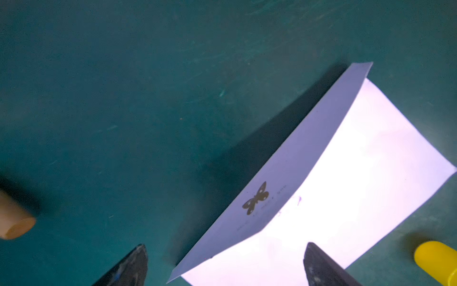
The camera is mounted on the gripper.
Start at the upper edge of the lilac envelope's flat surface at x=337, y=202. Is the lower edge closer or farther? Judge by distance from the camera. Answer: Farther
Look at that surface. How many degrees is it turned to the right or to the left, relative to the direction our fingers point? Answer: Left by 6 degrees
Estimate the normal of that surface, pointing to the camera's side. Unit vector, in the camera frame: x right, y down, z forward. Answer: (-0.08, 0.14, -0.99)
